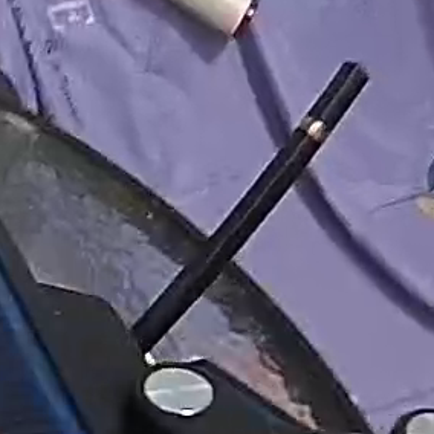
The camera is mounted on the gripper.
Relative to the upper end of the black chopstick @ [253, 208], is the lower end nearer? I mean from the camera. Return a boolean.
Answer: true
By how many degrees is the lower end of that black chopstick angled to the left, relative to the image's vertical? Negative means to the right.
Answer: 39
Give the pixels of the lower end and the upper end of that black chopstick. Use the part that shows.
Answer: [135, 345] and [360, 64]
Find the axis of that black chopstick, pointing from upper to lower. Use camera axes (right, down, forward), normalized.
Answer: x=-0.65, y=0.76, z=-0.11
